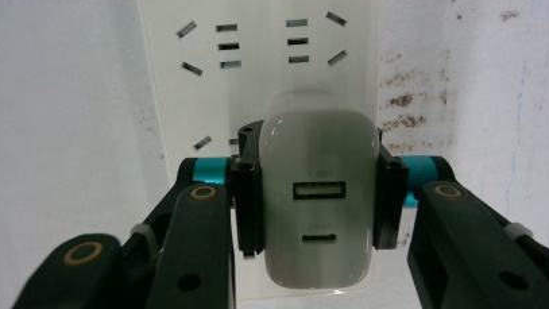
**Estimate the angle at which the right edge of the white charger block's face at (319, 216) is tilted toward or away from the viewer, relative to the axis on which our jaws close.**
0°

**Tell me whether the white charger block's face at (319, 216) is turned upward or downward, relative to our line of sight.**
down

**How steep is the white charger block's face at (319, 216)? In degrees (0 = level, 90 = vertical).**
4°

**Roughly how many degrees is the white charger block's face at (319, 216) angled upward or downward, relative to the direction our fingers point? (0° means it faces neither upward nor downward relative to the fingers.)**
up by 7°

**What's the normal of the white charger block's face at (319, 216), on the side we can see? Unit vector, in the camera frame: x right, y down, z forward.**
[-0.01, 0.22, -0.97]

